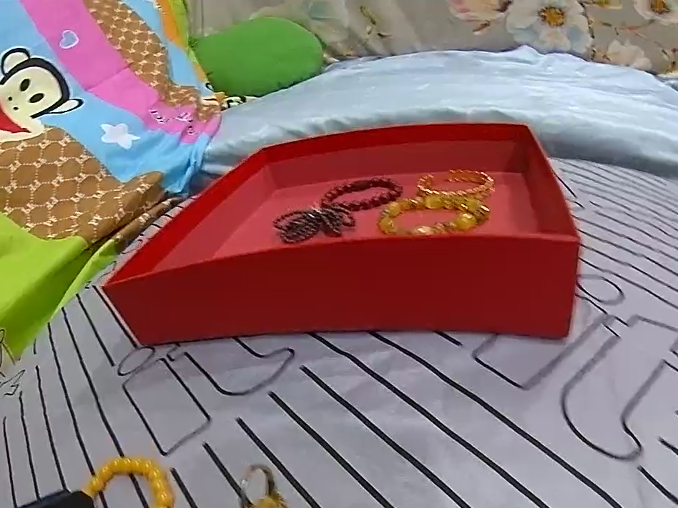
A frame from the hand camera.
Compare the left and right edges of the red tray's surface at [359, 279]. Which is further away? left
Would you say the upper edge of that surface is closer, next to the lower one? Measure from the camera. yep
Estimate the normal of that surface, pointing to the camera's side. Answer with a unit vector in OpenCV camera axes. (-0.23, 0.53, -0.82)
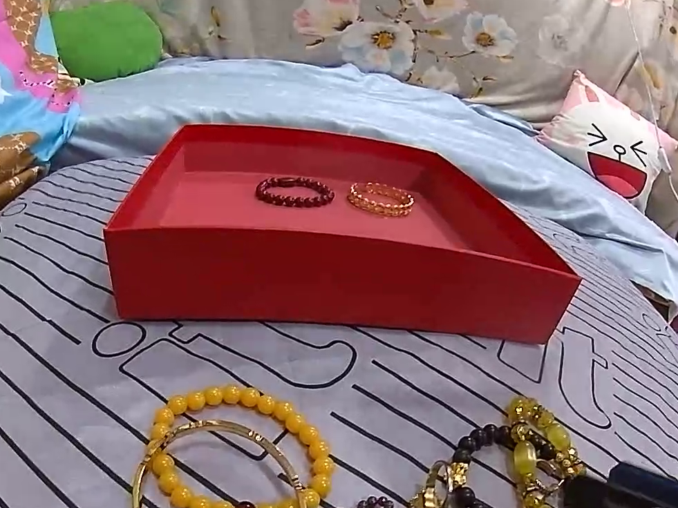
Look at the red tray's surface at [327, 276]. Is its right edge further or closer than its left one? further
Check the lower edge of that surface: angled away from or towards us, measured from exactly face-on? away
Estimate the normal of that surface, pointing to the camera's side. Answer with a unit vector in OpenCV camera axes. (0.16, 0.51, -0.85)
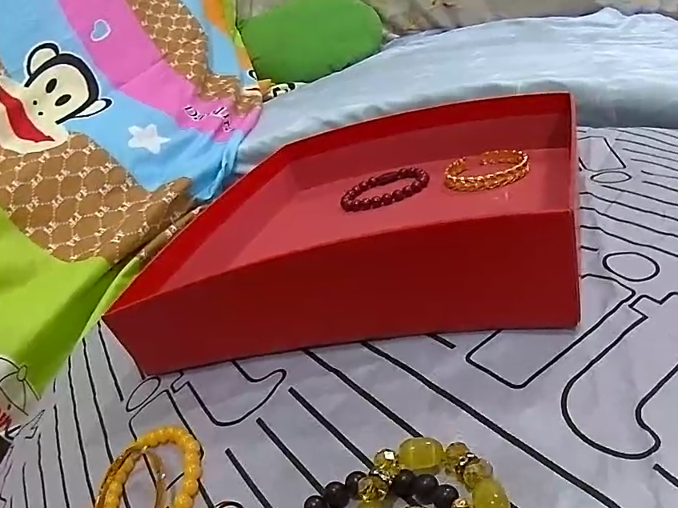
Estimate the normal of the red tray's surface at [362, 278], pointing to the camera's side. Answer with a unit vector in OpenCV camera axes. (-0.31, 0.55, -0.78)
